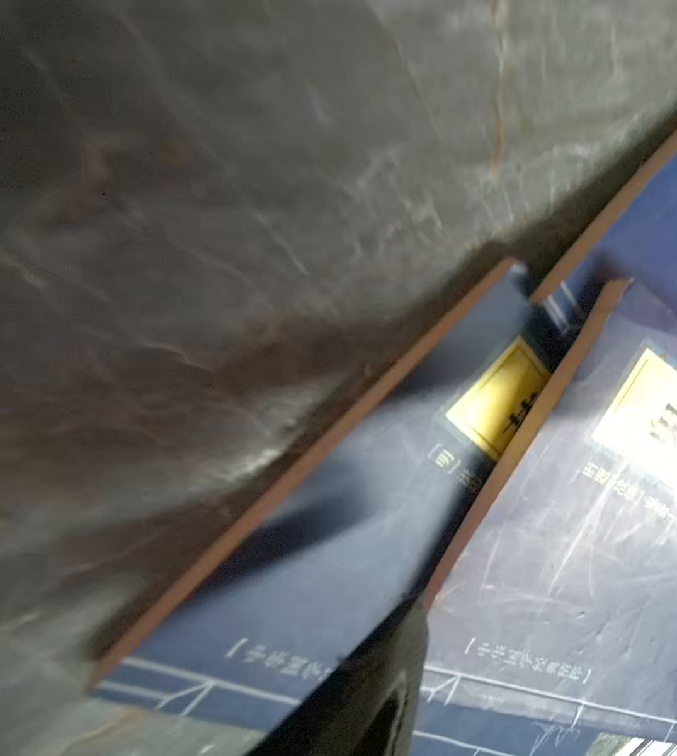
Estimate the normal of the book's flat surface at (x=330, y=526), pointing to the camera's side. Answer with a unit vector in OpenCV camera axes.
(0.06, 0.23, -0.97)

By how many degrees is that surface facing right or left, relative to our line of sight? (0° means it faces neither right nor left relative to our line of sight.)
Right by 5 degrees.

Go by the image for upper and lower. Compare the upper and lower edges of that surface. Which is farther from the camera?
Lower.

